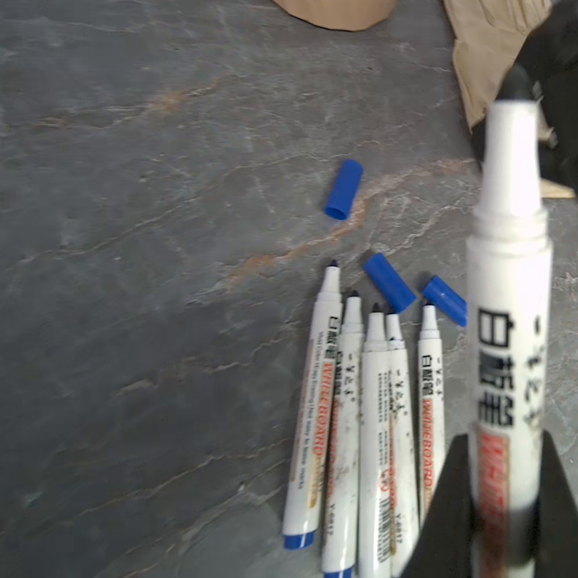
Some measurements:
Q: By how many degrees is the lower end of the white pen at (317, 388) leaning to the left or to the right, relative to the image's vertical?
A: 7° left
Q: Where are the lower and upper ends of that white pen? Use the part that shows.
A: (298, 548) and (333, 260)
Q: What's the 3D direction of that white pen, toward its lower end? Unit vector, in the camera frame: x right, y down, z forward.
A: [-0.13, 0.96, -0.26]
